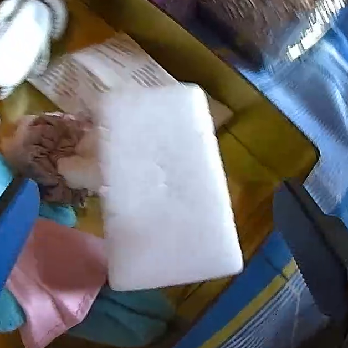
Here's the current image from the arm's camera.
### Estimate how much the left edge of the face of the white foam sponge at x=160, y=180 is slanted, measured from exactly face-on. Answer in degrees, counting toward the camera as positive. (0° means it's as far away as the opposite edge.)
-2

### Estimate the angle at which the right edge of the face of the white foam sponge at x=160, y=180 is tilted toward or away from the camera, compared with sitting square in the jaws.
4 degrees toward

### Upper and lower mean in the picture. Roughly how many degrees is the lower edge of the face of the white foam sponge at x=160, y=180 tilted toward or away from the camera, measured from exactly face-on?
10 degrees toward

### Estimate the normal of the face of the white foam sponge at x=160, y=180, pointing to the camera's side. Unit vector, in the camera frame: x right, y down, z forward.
x=0.00, y=-0.19, z=-0.98

